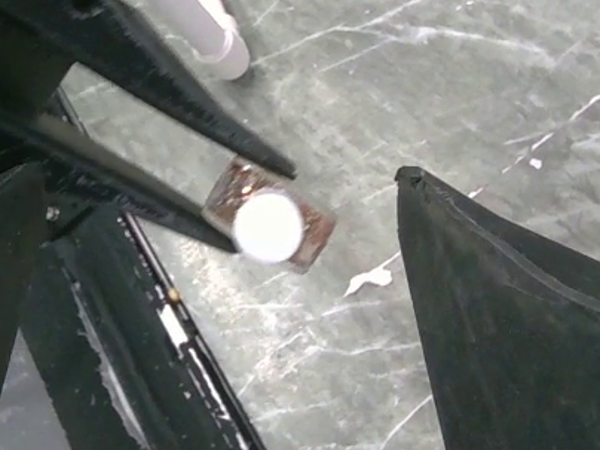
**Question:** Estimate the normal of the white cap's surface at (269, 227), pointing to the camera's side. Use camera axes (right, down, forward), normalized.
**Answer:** (-0.09, 0.03, -1.00)

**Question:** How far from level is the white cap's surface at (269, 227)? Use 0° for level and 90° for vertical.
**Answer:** 15°.

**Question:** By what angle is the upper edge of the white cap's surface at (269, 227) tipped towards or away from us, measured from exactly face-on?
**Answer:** Towards by 2°.

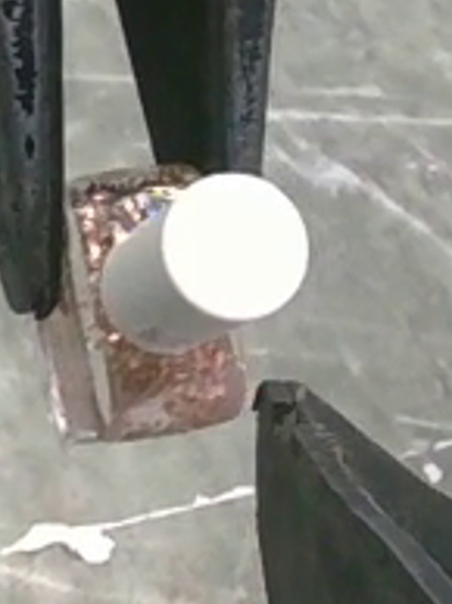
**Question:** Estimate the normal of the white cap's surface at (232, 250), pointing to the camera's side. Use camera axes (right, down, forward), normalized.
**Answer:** (0.27, -0.18, -0.95)

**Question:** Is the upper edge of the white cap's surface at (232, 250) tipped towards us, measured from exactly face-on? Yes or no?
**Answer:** No.

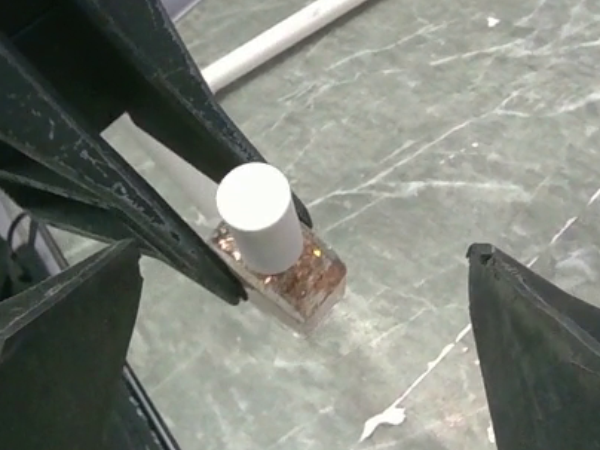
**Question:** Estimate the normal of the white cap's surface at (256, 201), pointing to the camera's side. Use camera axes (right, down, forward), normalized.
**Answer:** (-0.16, -0.21, -0.96)

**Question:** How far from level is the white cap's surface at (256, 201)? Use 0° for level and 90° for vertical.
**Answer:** 22°.

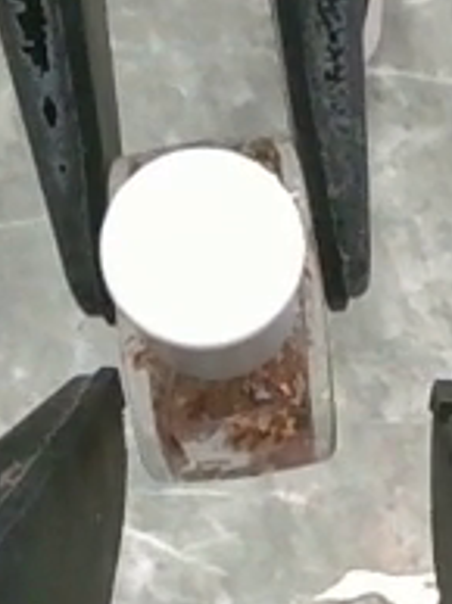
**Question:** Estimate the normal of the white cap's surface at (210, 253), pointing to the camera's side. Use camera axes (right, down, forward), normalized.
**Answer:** (-0.10, -0.15, -0.98)

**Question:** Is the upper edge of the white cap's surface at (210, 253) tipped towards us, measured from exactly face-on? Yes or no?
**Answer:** No.

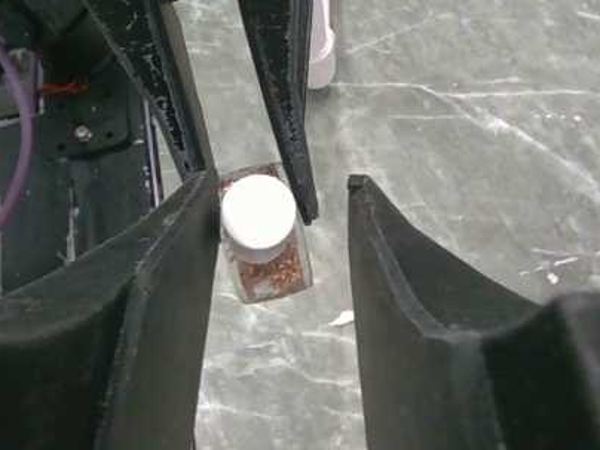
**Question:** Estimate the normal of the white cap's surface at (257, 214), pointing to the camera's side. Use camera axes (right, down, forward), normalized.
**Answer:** (0.01, -0.23, -0.97)

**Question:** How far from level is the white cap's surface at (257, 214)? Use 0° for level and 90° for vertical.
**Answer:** 10°.

